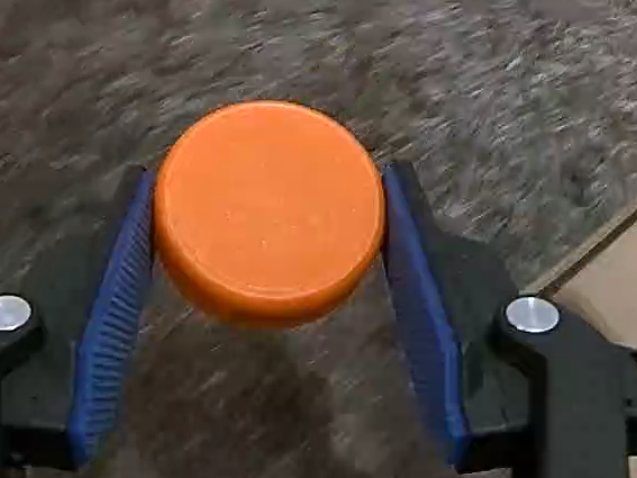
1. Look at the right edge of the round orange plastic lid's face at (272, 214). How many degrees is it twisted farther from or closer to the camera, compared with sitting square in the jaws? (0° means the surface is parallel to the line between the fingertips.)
4 degrees farther from the camera
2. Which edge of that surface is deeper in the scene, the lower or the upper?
the upper edge
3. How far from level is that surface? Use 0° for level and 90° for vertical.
6 degrees
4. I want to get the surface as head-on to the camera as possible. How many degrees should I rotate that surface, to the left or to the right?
turn it 6 degrees to the left
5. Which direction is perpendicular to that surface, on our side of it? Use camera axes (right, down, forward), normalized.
x=0.16, y=-0.37, z=-0.92
